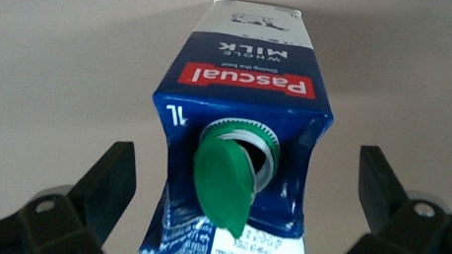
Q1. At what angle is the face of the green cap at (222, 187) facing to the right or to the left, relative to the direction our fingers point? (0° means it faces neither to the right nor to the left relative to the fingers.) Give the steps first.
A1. Normal (right, down, forward): [-0.64, 0.15, -0.75]
Fingers: [0.12, -0.35, 0.93]
Result: to the left by 33 degrees

